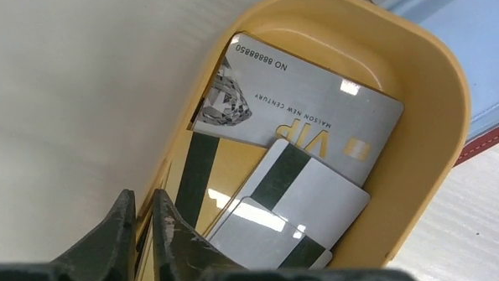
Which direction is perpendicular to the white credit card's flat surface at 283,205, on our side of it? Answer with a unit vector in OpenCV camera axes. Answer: [0.25, 0.15, -0.96]
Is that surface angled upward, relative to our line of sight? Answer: Nope
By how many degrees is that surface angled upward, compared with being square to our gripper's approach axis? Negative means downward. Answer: 40
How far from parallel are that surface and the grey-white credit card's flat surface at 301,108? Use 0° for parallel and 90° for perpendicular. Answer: 2°
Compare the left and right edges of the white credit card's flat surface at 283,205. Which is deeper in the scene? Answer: Right
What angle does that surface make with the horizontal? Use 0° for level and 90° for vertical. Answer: 2°
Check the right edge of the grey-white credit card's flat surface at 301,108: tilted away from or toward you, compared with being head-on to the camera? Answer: Away
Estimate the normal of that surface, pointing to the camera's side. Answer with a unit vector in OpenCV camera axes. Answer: [0.27, 0.13, -0.96]
